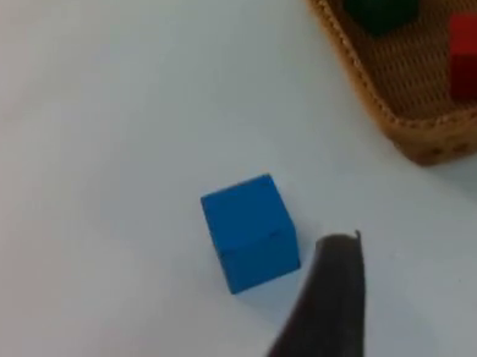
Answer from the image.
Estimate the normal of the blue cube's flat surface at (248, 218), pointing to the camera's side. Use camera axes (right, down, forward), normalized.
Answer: (-0.13, -0.61, -0.78)
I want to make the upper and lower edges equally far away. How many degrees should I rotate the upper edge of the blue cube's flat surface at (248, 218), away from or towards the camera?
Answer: Turn it towards the camera by 35°.
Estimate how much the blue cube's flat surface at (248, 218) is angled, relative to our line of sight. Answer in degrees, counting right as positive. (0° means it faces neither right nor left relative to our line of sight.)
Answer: -9
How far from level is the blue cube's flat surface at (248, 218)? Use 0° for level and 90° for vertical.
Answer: 1°.
